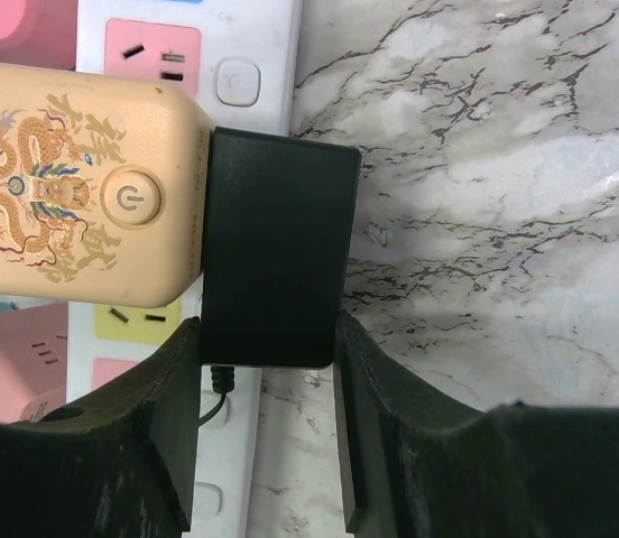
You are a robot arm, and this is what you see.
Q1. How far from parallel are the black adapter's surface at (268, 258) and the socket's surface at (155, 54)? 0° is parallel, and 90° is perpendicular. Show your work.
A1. Normal (right, down, forward): [0.15, 0.24, -0.96]
Other normal: [0.03, 0.19, -0.98]
Result: 7 deg

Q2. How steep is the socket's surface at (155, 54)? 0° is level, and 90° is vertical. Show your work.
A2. Normal (right, down, forward): [0.03, 0.19, -0.98]
Up: [-0.45, 0.09, -0.89]
Result: 29 deg

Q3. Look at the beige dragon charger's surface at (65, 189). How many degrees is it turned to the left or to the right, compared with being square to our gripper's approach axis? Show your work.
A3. Normal (right, down, forward): [0.08, 0.14, -0.99]
Fingers: [-0.02, -0.76, 0.65]
Result: Right by 4 deg

